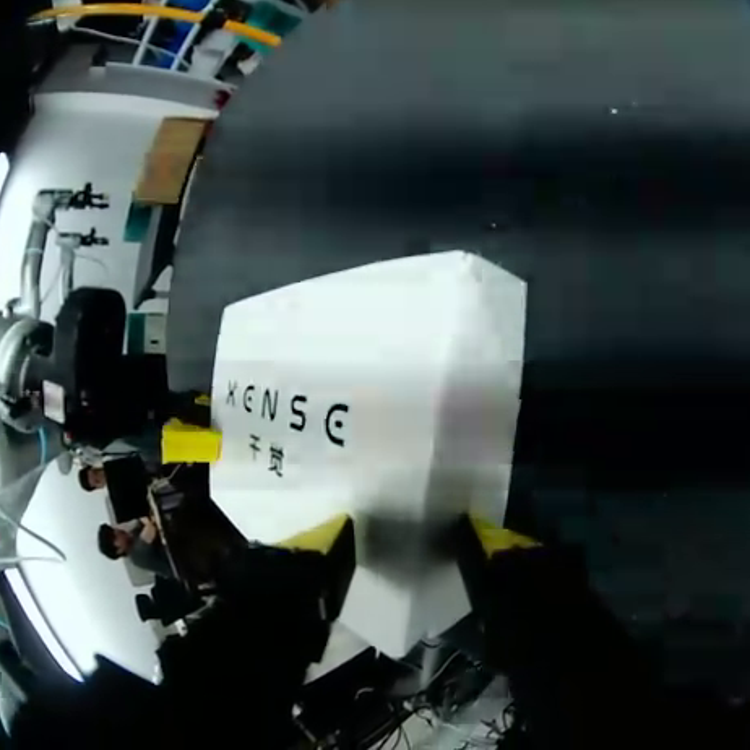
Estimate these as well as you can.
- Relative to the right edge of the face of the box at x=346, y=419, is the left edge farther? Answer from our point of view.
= yes
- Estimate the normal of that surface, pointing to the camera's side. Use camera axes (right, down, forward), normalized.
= [-0.70, -0.07, -0.71]
